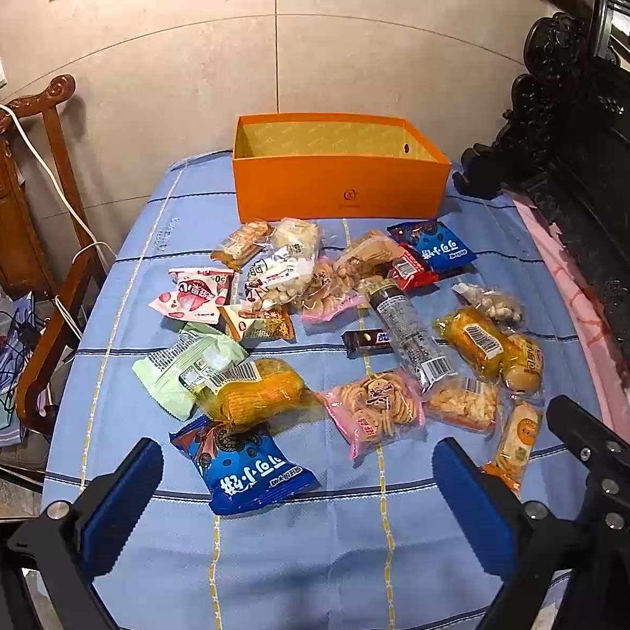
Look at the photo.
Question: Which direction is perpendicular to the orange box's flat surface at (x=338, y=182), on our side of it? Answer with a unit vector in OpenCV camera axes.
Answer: x=0.14, y=0.81, z=-0.57

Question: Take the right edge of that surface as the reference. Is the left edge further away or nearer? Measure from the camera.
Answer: nearer

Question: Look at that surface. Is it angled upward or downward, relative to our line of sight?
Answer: downward

